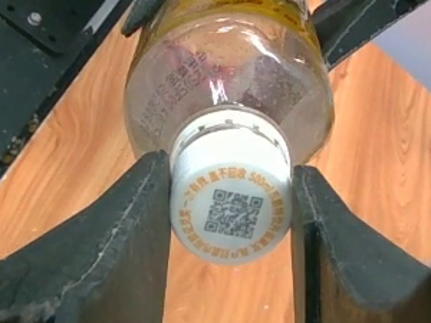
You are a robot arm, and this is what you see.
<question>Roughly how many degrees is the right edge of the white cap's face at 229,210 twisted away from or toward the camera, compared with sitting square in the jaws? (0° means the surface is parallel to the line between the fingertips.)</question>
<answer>6° away from the camera.</answer>
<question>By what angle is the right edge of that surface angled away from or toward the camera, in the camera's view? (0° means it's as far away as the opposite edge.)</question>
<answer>3° away from the camera.</answer>
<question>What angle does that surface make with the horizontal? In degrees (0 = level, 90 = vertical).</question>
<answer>62°.</answer>
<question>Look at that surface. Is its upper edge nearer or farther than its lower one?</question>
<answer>Nearer.</answer>
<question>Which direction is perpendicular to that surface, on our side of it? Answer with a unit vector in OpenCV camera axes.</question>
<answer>x=0.02, y=0.45, z=-0.90</answer>
